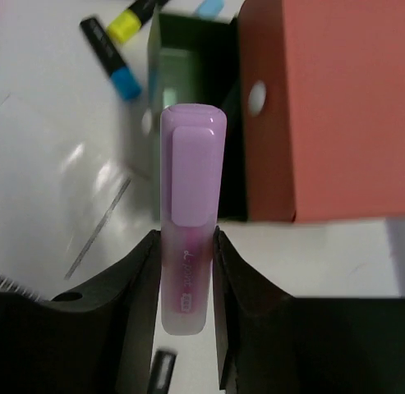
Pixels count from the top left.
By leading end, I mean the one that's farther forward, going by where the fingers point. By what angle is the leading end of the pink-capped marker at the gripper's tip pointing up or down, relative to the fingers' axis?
up by 68 degrees
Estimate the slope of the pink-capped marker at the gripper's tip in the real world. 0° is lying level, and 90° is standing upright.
35 degrees
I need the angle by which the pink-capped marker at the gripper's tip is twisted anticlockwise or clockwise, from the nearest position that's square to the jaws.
clockwise by 4 degrees
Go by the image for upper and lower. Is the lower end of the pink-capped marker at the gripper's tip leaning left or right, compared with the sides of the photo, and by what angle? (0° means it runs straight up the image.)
left by 3 degrees
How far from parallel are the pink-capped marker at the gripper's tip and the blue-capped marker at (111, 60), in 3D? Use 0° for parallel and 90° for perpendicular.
43 degrees
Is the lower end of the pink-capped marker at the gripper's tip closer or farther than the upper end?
farther
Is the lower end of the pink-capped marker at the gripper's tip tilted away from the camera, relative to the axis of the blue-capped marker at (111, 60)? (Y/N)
Y
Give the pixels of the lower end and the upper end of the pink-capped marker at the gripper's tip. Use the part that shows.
(182, 334) and (195, 104)
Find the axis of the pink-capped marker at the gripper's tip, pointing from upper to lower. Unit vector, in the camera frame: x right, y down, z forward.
[-0.07, 0.88, 0.47]
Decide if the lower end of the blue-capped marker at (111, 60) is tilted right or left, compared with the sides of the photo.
right
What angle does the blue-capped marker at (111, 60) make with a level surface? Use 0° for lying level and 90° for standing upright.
1 degree
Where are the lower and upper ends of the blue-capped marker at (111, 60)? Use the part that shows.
(134, 98) and (85, 18)
